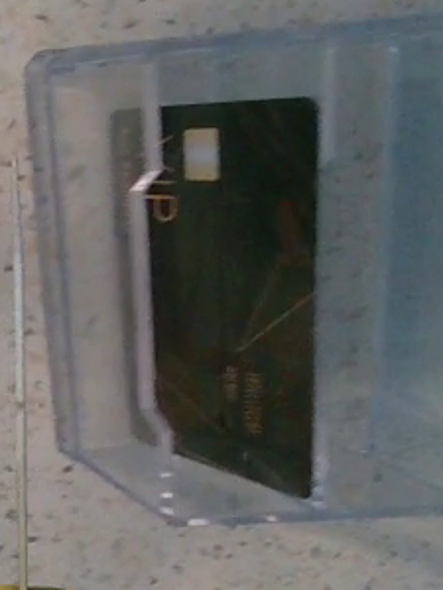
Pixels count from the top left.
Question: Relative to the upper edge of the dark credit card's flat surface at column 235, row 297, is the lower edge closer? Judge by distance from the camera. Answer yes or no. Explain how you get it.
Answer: Normal (right, down, forward): (-0.58, 0.22, -0.78)
Result: no

